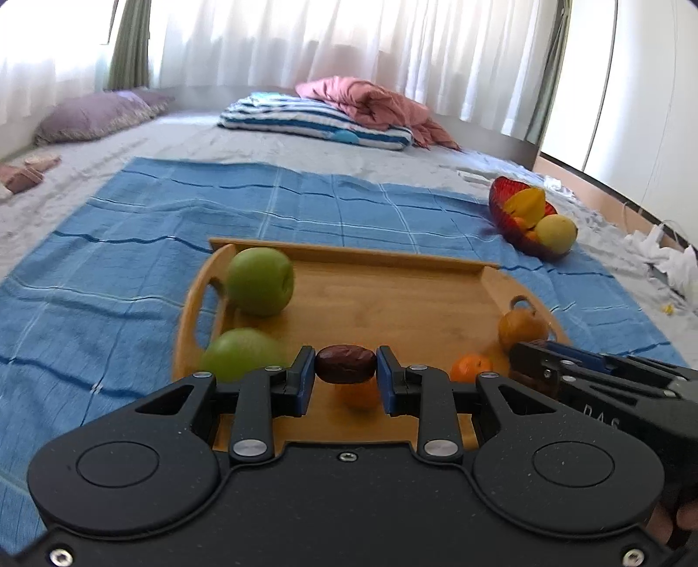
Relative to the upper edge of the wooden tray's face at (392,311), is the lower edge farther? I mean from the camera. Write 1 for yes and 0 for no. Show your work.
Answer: Normal (right, down, forward): x=0.19, y=-0.79, z=-0.58
Result: 0
